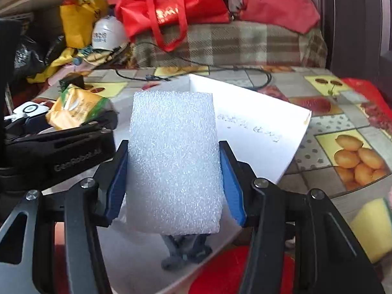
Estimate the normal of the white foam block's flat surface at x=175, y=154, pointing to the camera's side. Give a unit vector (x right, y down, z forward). (0.06, -0.32, -0.95)
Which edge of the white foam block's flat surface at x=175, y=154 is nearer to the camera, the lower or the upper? Lower
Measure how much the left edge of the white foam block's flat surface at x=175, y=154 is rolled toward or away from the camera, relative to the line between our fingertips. Away by 2 deg
